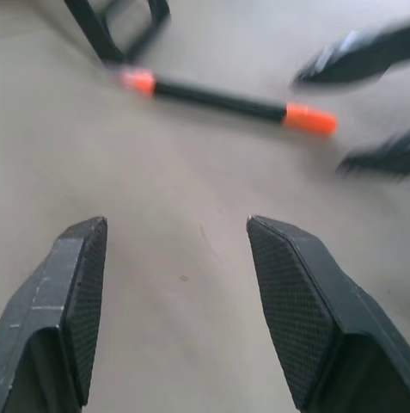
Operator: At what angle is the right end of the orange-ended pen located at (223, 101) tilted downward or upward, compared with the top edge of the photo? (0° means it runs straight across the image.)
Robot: 13° down.
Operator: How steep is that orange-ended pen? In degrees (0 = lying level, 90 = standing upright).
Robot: 1°.
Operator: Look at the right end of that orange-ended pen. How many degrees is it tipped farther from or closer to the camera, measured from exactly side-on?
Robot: 9° farther.
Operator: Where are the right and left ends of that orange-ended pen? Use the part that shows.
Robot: (336, 127) and (119, 78)
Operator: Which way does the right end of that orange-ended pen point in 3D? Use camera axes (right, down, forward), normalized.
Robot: (0.96, 0.22, 0.16)
